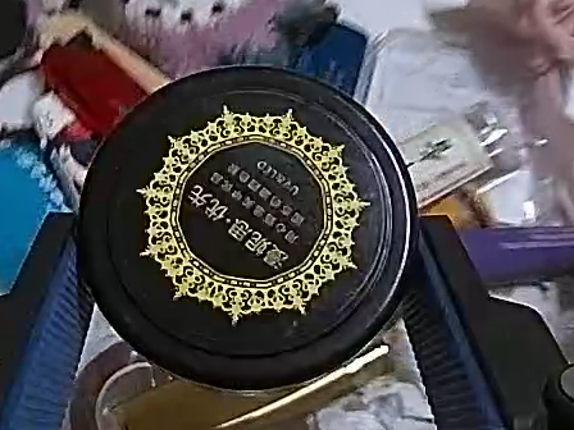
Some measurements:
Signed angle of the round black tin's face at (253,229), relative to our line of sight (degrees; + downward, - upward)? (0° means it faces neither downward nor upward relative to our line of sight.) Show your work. Normal (right, down, forward): x=0.03, y=-0.29, z=-0.96
Result: -16
